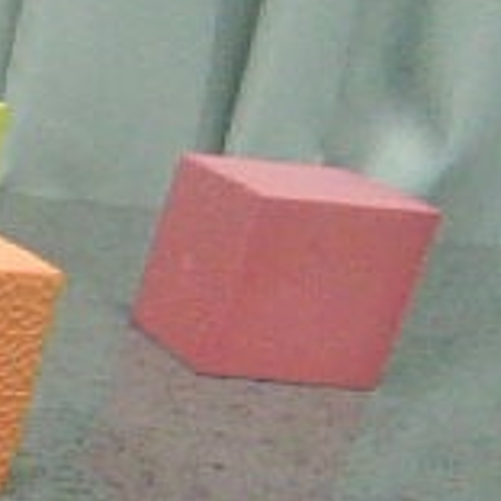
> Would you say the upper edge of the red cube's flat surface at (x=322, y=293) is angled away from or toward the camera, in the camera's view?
toward
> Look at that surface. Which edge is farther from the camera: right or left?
right
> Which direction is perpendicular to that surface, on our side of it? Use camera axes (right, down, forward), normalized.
x=0.41, y=0.29, z=-0.86
